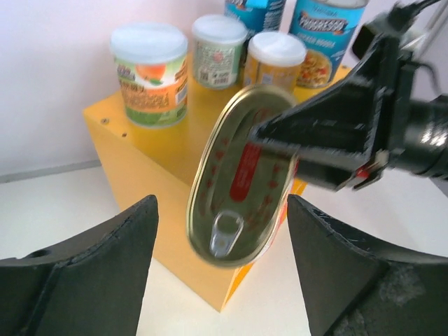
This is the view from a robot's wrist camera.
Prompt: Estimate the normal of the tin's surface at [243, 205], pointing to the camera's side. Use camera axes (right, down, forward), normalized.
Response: (-0.22, -0.37, -0.90)

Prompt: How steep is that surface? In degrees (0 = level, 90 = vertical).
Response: 25°

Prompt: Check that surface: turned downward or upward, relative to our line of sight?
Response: up

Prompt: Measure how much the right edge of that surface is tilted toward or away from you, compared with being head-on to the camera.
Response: toward by 9°

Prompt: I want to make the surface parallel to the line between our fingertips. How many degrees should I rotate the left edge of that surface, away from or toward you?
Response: turn it toward me by 12°

